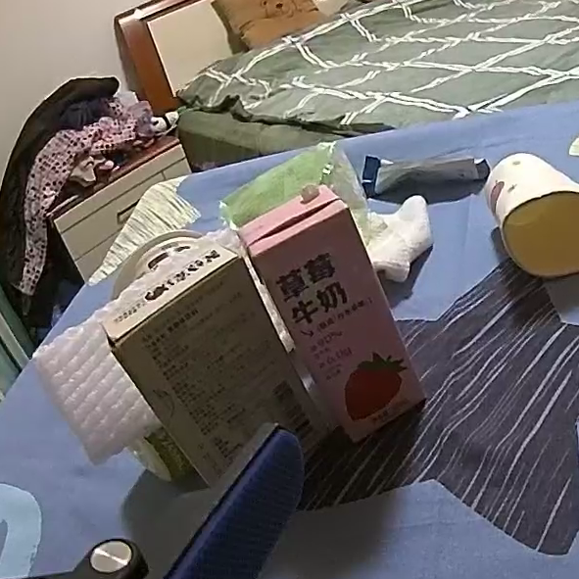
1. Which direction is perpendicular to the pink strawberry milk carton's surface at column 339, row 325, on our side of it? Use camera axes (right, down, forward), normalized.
x=0.27, y=0.39, z=-0.88
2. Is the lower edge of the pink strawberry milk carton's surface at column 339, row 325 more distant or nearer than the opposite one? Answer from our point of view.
More distant.
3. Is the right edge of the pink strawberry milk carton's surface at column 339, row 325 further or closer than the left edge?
Further.
